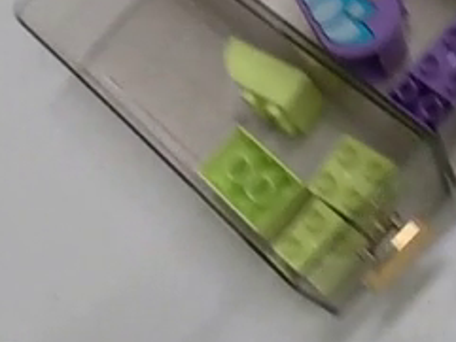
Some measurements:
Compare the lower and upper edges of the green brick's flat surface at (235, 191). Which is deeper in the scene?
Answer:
upper
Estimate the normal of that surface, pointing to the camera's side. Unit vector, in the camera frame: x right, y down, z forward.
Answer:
x=-0.36, y=-0.38, z=-0.85
